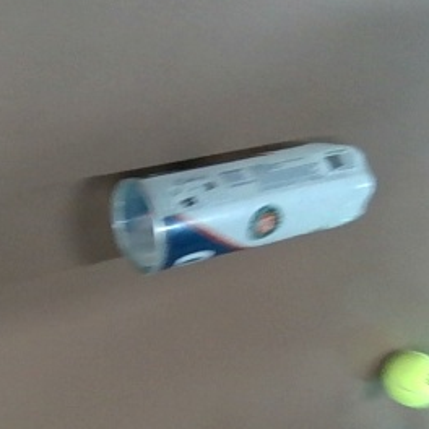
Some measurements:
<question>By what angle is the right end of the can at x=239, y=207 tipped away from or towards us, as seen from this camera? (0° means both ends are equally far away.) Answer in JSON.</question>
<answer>{"direction": "away", "degrees": 35}</answer>
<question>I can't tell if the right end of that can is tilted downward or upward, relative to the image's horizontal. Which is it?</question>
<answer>Up.</answer>
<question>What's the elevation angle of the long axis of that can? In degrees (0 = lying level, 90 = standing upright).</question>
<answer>0°.</answer>
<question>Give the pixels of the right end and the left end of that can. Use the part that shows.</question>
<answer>x=373, y=174 and x=114, y=237</answer>
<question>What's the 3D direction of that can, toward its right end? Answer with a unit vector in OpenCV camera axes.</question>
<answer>[0.83, -0.20, 0.52]</answer>
